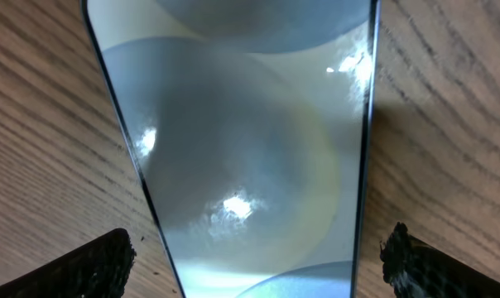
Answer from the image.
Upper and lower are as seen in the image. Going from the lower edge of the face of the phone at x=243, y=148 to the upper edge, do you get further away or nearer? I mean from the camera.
nearer

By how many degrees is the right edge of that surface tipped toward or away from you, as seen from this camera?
toward by 8°

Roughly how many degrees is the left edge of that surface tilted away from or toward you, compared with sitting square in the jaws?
away by 3°

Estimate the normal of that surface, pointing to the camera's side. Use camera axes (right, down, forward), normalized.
(-0.10, 0.42, -0.90)

